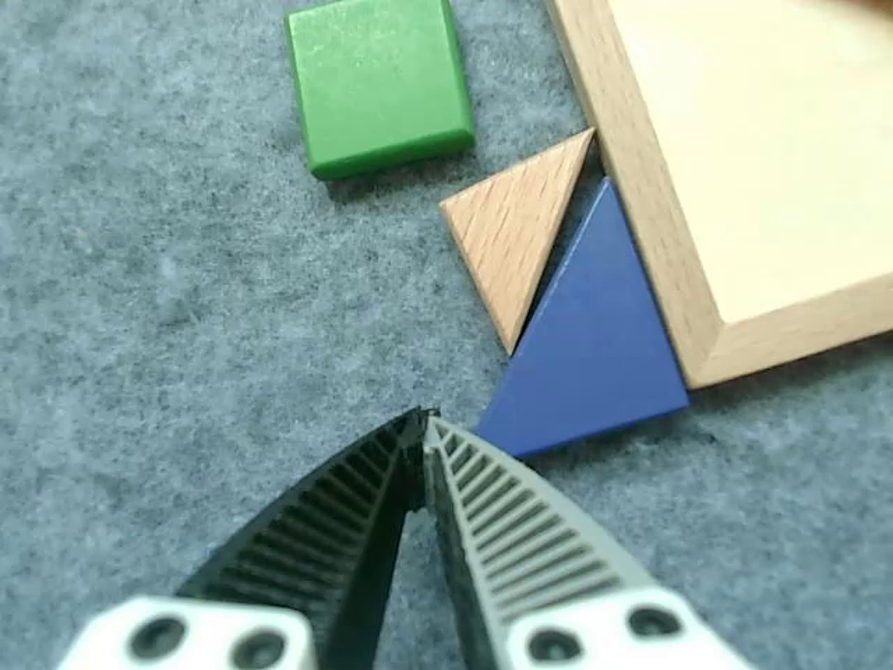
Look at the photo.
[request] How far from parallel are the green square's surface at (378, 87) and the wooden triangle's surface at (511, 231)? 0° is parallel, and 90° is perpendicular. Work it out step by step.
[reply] Normal (right, down, forward): x=-0.11, y=-0.06, z=-0.99
Other normal: x=-0.11, y=-0.09, z=-0.99
Result: 2°
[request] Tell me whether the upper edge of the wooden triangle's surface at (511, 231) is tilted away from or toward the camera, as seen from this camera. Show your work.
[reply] Normal (right, down, forward): x=-0.11, y=-0.09, z=-0.99
Result: away from the camera
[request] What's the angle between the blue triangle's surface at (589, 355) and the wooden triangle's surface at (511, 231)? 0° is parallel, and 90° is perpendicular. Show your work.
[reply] Normal (right, down, forward): x=-0.11, y=-0.08, z=-0.99
Other normal: x=-0.11, y=-0.09, z=-0.99
Result: 1°
